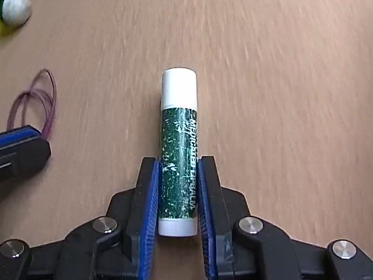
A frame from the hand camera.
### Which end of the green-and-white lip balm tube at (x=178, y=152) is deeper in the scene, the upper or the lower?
the upper end

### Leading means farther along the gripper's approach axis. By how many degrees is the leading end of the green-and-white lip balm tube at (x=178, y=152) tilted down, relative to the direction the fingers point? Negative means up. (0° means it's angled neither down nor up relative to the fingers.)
-52

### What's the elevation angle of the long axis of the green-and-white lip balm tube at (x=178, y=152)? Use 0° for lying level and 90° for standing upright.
2 degrees

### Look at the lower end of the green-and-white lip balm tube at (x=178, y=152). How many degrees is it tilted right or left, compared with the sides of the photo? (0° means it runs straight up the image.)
0 degrees

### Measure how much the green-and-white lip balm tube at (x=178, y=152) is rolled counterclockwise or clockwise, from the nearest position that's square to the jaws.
0 degrees

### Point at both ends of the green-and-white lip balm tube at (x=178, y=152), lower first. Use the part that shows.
(x=178, y=237) and (x=179, y=67)

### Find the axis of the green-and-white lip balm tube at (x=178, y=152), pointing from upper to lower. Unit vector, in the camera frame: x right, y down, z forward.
[0.00, 0.97, -0.23]

